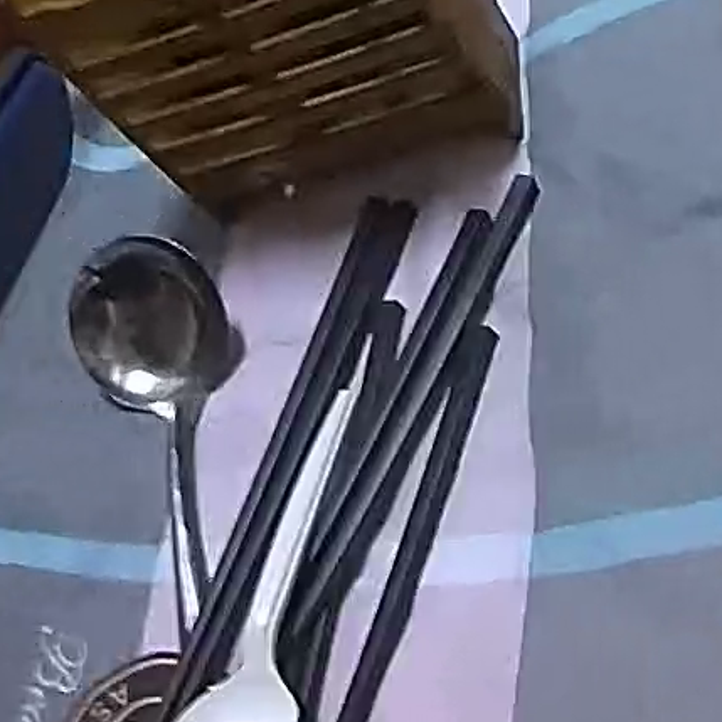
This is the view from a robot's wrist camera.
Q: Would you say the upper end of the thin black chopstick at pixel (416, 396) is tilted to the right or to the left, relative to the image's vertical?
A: To the right.
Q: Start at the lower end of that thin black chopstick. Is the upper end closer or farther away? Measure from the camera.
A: Farther away.
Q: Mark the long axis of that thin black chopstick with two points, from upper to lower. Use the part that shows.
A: (522, 172) and (304, 612)
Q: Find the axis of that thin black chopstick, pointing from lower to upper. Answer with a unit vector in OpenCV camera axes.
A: (0.43, -0.86, 0.28)
